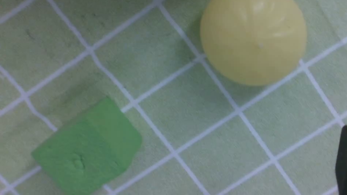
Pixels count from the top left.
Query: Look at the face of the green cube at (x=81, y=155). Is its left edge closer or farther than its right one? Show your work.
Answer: Normal (right, down, forward): (-0.14, 0.29, -0.95)
Result: Farther.
